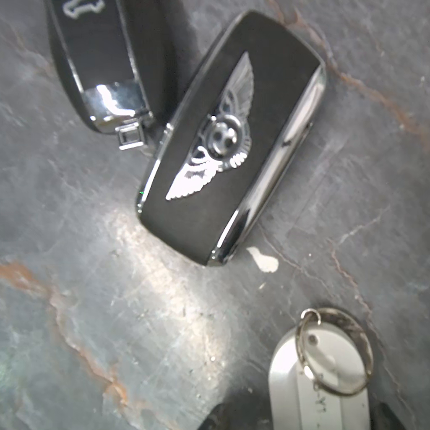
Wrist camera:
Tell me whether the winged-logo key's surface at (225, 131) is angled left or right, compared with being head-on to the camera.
left
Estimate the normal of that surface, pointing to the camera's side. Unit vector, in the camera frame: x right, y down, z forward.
[-0.28, -0.02, -0.96]
